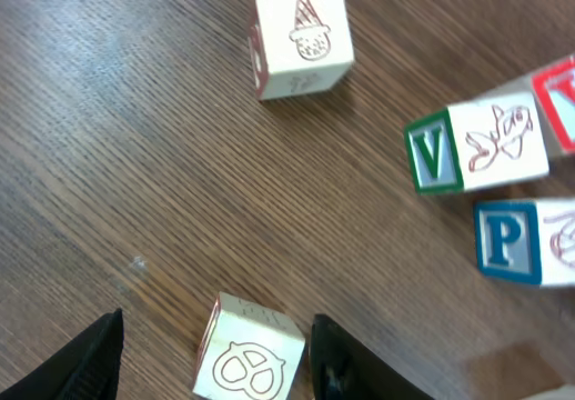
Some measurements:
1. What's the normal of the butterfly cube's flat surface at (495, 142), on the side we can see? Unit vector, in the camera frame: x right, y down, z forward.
[0.20, -0.02, -0.98]
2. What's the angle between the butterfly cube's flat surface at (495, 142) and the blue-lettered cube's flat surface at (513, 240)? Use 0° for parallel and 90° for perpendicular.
89°
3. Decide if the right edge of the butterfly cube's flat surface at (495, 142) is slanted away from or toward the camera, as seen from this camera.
away
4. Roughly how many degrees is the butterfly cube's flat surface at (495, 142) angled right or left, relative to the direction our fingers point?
1° right
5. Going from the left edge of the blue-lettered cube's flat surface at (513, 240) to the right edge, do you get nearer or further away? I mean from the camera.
nearer
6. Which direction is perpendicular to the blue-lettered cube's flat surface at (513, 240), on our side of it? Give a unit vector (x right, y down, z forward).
[-0.97, 0.07, -0.22]
